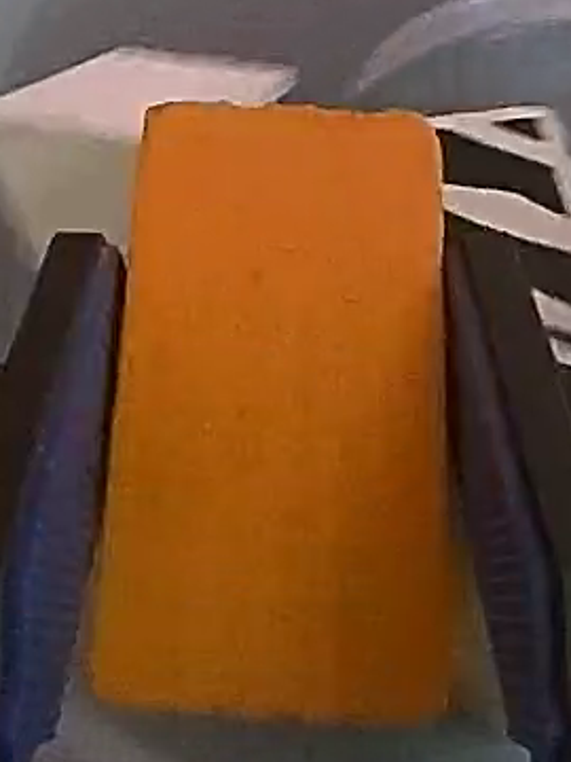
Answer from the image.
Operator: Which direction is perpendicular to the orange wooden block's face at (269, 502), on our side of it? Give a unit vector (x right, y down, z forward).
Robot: x=-0.07, y=0.11, z=-0.99
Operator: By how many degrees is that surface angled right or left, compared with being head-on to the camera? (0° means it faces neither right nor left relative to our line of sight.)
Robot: Left by 5 degrees.
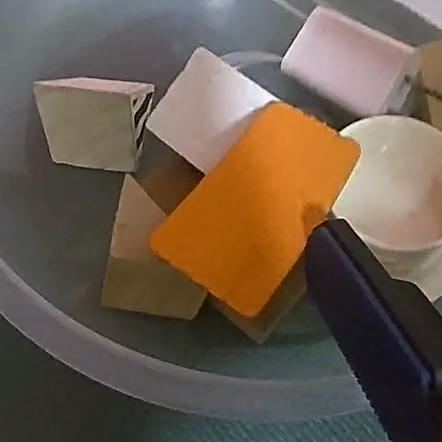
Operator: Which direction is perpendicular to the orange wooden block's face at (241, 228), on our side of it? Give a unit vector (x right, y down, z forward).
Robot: x=0.05, y=-0.25, z=-0.97
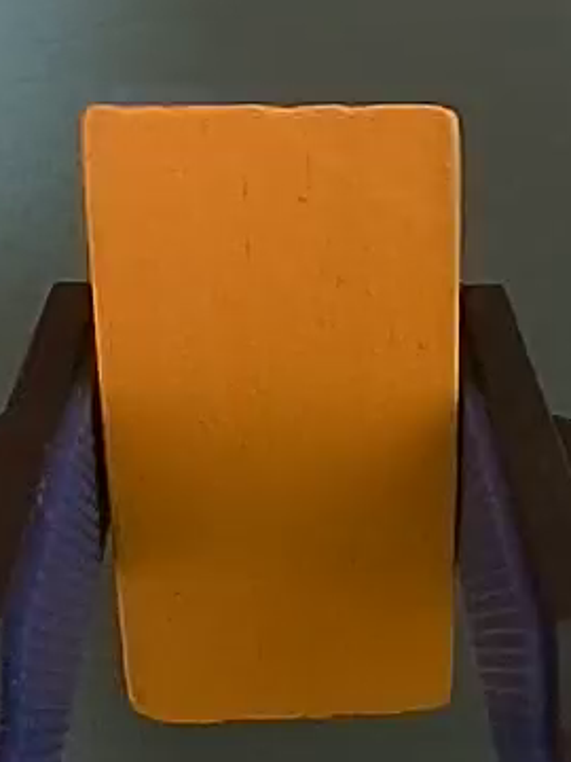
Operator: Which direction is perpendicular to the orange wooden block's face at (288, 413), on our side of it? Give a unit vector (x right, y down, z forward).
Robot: x=0.01, y=0.41, z=-0.91
